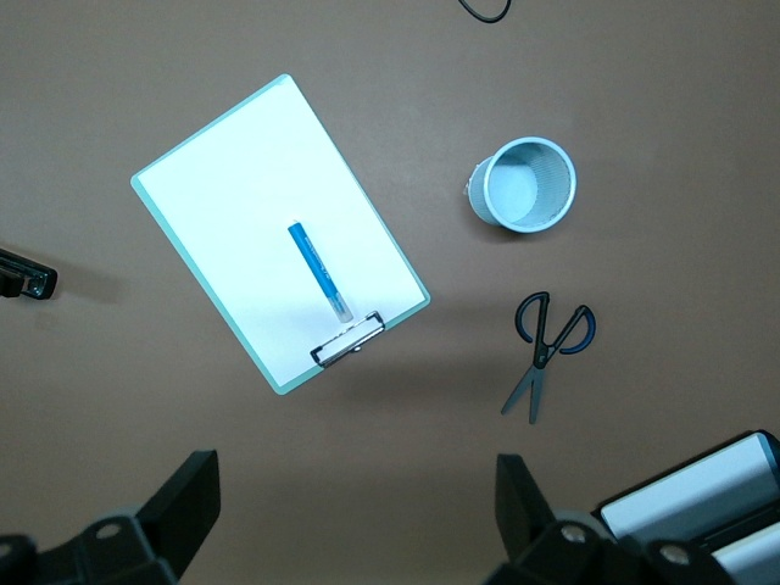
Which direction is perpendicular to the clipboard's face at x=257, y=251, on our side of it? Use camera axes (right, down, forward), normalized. x=0.00, y=0.12, z=-0.99
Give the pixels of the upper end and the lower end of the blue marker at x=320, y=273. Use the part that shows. x=292, y=224 and x=347, y=321
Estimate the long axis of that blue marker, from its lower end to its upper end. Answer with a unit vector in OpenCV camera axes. x=-0.47, y=-0.87, z=-0.17
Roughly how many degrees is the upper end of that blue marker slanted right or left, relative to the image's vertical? Left by 29 degrees
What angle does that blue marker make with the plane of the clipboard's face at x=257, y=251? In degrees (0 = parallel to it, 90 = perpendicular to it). 4 degrees
